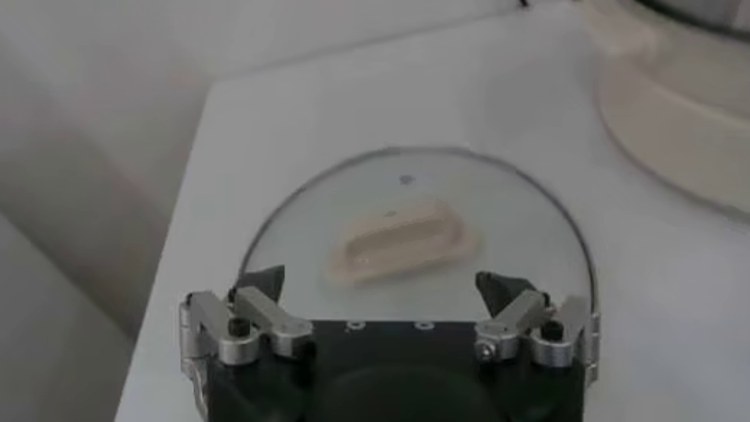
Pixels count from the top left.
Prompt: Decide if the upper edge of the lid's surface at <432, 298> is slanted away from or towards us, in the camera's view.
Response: Away from us.

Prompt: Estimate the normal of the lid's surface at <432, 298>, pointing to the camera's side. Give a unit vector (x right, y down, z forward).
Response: x=-0.13, y=-0.66, z=-0.74

